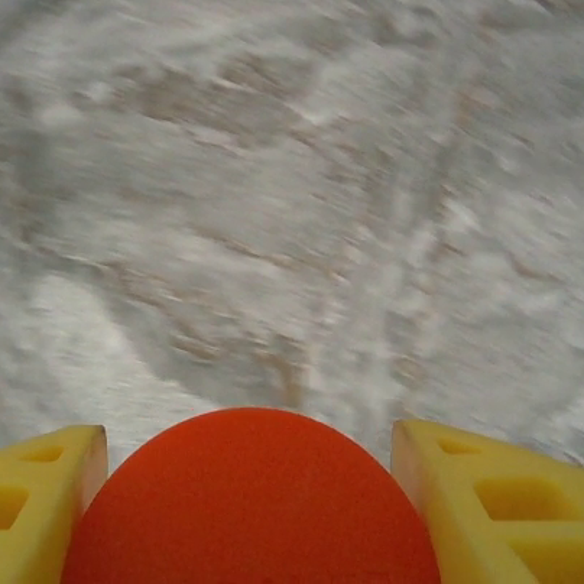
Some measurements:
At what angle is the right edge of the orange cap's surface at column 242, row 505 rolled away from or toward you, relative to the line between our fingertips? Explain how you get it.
Normal (right, down, forward): (0.03, -0.53, -0.85)
Line between the fingertips: (1.00, -0.02, 0.08)
Result: toward by 2 degrees
